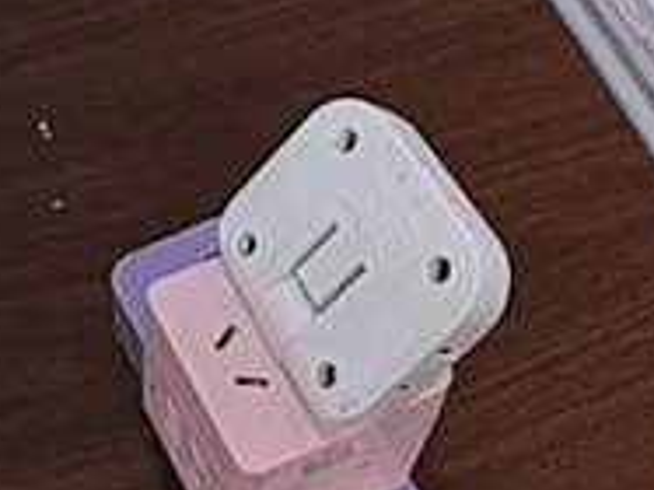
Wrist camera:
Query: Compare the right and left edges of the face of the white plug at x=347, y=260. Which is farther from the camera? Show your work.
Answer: Normal (right, down, forward): x=-0.57, y=-0.10, z=-0.81
Result: left
